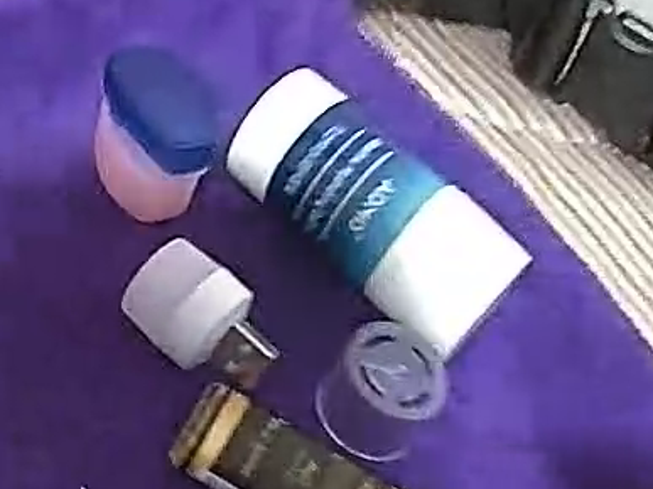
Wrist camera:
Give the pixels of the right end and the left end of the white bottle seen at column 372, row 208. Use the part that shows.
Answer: column 486, row 316 and column 253, row 106
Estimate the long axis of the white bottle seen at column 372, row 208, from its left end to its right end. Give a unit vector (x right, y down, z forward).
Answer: x=0.73, y=0.65, z=-0.21
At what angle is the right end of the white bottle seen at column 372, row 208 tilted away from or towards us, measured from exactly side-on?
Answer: Towards us by 12°
